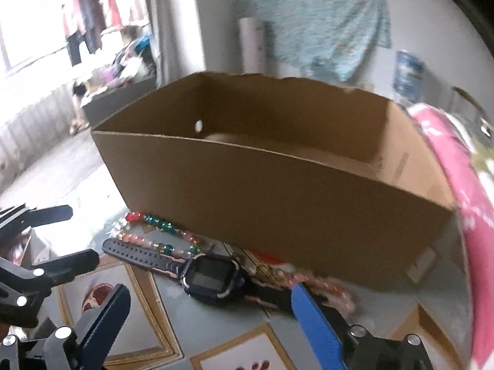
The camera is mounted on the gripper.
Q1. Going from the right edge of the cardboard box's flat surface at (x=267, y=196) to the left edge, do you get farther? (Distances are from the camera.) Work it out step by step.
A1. Normal (right, down, forward): x=-0.36, y=0.63, z=-0.69
Result: Yep.

